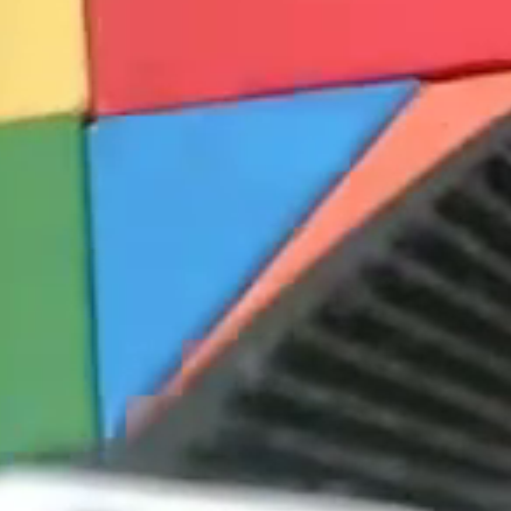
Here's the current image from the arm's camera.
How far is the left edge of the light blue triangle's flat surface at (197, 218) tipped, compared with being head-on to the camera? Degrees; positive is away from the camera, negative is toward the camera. -3
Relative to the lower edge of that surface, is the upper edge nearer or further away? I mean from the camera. Further away.
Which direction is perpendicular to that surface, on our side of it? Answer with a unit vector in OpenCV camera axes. [0.07, -0.36, -0.93]
